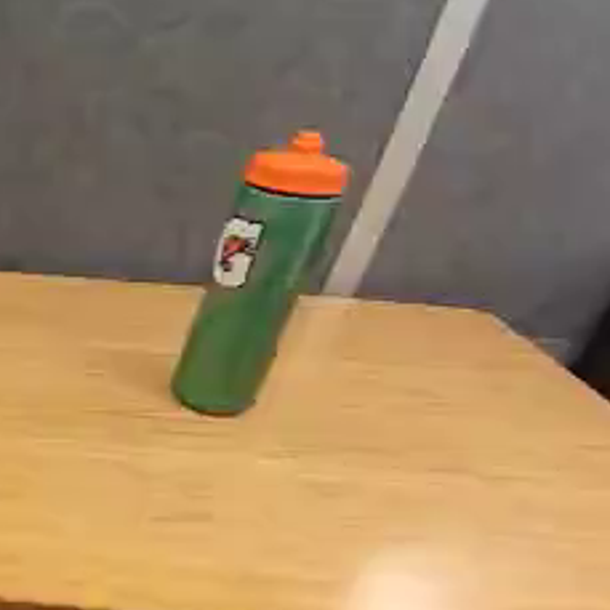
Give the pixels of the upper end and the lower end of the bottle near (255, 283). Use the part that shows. (313, 131) and (205, 412)
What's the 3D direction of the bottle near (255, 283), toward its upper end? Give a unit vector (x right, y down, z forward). [0.30, -0.90, -0.32]
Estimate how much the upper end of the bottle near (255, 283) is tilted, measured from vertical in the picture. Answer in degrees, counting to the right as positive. 21
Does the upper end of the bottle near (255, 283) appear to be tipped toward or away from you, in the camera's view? Toward me
